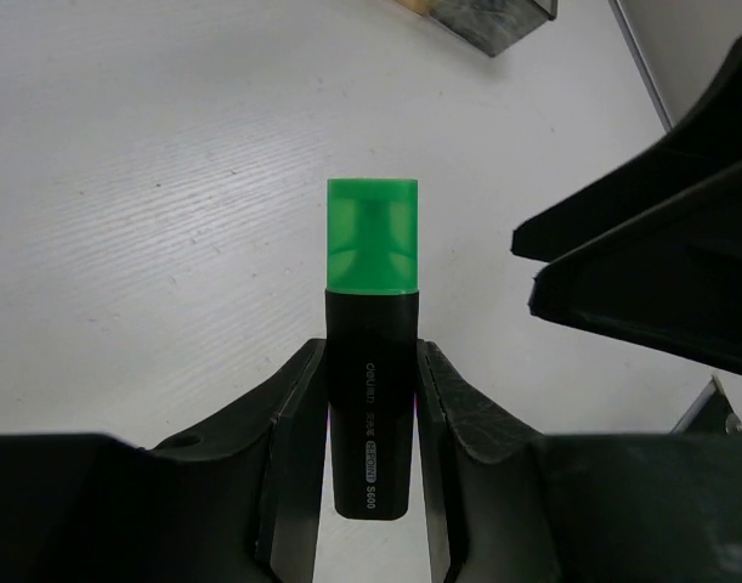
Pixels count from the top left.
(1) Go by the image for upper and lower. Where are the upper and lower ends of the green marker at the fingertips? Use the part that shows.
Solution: (373,179) and (370,519)
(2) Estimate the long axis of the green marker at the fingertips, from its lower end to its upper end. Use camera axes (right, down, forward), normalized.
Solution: x=0.01, y=-0.99, z=-0.17
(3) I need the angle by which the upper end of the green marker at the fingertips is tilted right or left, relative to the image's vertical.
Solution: Right by 1 deg
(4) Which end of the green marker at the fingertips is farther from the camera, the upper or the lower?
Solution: Lower
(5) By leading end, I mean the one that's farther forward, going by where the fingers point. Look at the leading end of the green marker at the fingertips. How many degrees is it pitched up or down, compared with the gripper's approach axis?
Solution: Up by 49 deg
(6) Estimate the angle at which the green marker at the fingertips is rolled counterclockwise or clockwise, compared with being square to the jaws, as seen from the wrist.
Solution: Clockwise by 2 deg
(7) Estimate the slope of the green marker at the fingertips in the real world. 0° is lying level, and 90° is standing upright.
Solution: 18 deg
